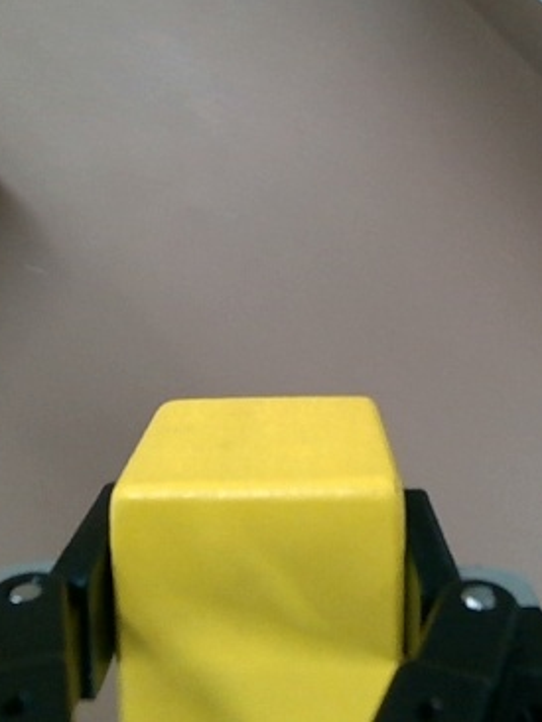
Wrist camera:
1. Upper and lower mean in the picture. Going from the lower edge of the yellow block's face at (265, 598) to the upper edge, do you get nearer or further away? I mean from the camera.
Nearer
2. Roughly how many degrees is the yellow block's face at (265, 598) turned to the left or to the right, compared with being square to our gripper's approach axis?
1 deg to the right
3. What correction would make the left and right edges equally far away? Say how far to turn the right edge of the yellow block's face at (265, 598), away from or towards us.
Turn it 3 deg away from us
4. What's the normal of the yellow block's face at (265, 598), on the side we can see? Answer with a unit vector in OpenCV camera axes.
[-0.04, 0.22, -0.97]
